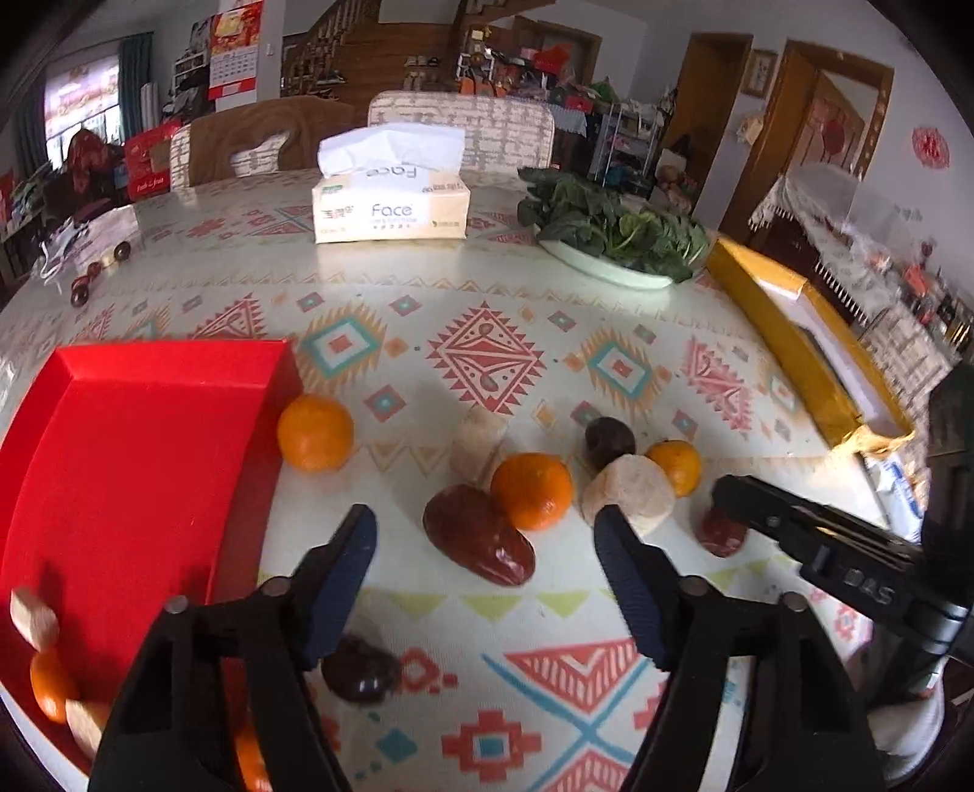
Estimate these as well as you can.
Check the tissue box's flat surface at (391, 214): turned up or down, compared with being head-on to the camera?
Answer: Down.
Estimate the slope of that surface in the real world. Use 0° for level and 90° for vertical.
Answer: 88 degrees.
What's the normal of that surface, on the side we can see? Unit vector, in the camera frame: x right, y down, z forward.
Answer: (0.22, 0.73, -0.65)
